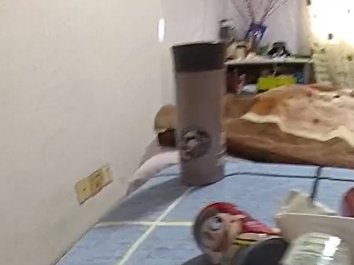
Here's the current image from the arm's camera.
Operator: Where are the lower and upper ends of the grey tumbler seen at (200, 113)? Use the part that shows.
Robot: (201, 186) and (202, 41)
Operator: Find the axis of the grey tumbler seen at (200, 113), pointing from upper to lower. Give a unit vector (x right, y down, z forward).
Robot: (0.07, 0.98, 0.20)
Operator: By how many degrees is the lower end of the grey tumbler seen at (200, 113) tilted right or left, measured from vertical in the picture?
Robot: 0°.
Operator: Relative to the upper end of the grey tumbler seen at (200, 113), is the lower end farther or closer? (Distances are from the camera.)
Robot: Farther.
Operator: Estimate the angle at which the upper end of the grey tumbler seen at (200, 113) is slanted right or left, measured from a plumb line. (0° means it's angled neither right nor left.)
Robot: Right by 3°.
